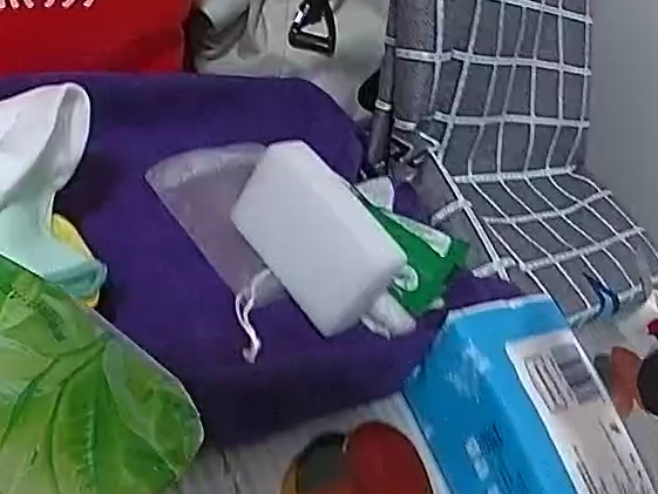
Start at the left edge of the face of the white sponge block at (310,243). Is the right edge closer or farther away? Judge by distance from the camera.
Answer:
Closer
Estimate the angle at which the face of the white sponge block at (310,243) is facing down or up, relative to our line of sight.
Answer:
12 deg down
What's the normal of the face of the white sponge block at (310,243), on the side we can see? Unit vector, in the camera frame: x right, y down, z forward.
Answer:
x=-0.53, y=0.17, z=-0.83
